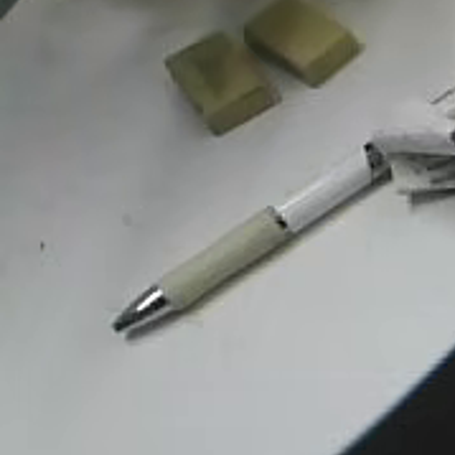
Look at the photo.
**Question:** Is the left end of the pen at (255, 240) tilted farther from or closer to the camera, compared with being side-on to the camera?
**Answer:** closer to the camera

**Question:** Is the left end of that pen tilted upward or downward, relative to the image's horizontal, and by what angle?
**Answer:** 33° downward

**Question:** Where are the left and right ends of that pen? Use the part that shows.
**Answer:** (115, 332) and (383, 157)

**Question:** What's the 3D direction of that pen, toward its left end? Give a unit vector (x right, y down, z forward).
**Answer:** x=-0.81, y=0.57, z=-0.14

